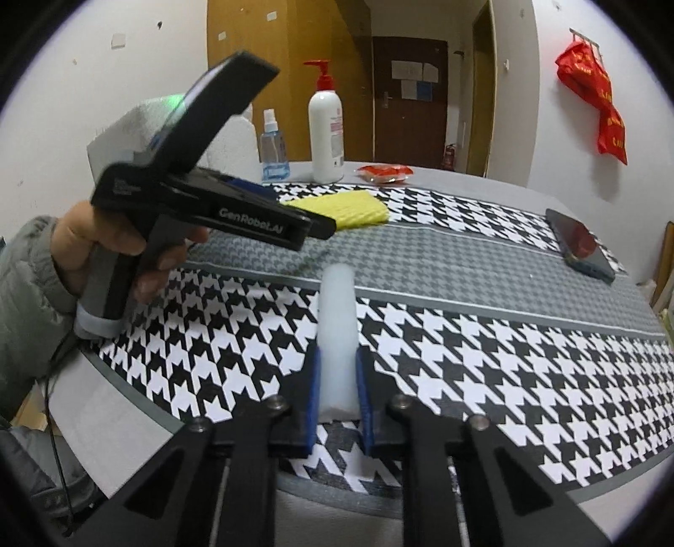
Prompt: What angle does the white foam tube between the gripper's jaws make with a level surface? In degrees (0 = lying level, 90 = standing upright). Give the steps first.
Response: Ends: upper (335, 264); lower (340, 422)
Axis, lower to upper (right, down, forward): (-0.02, -0.54, 0.84)
Up: (-0.04, -0.81, -0.59)
Result: 3°

